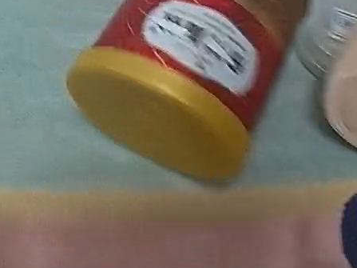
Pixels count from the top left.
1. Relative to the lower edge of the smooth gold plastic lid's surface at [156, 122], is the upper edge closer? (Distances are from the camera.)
yes
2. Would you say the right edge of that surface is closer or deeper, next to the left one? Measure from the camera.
closer
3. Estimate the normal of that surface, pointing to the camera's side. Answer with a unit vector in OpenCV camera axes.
x=-0.42, y=0.83, z=-0.37
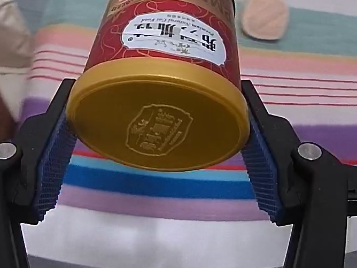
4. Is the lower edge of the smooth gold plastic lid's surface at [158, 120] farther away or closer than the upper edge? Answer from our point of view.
farther away
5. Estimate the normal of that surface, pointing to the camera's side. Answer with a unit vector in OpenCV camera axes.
x=-0.06, y=0.84, z=-0.54
